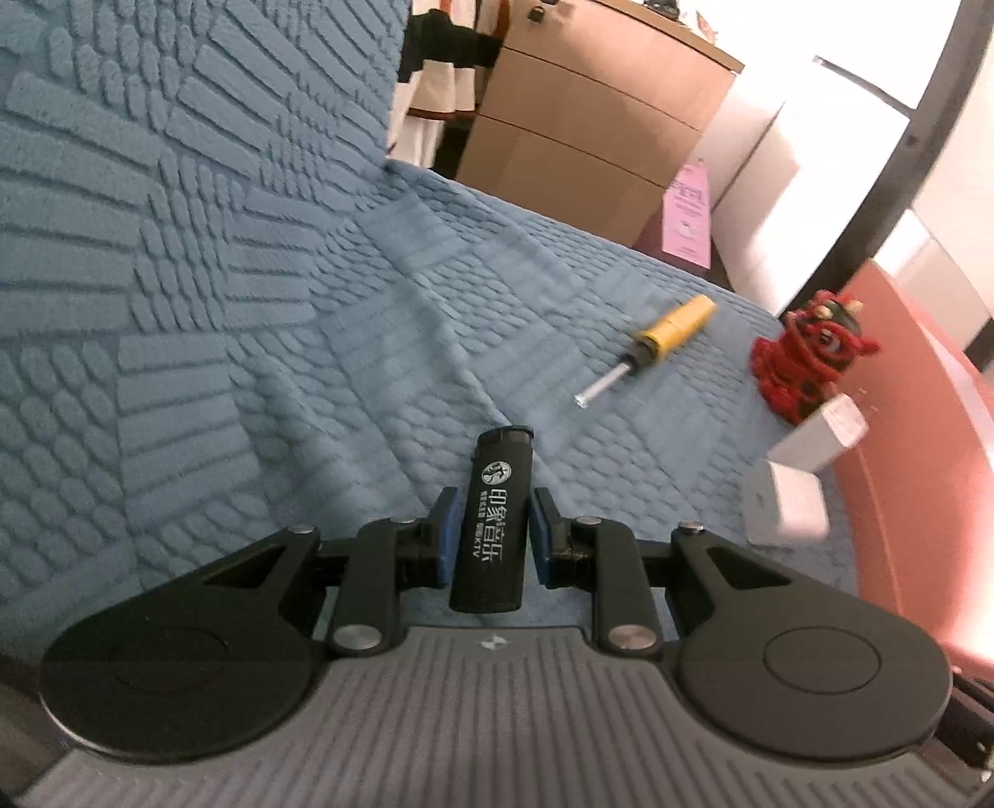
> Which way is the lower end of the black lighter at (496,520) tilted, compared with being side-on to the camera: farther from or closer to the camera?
Closer.
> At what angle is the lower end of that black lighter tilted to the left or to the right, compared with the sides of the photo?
Left by 6 deg.
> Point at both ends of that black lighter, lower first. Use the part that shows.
(485,615) and (507,424)
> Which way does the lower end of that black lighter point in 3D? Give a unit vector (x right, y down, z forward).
[-0.09, 0.68, -0.72]
